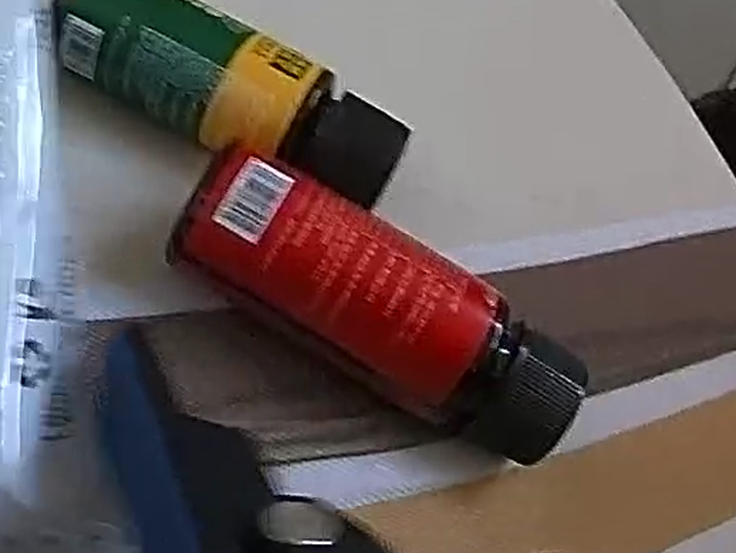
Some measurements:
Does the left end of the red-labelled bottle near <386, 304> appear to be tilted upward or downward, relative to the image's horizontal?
up

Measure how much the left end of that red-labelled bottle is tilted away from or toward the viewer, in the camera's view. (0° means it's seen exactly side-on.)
8° toward

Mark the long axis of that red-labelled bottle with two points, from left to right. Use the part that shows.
<200, 182> and <567, 428>

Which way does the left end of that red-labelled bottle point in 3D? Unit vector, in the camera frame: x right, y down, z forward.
(-0.84, -0.54, -0.09)

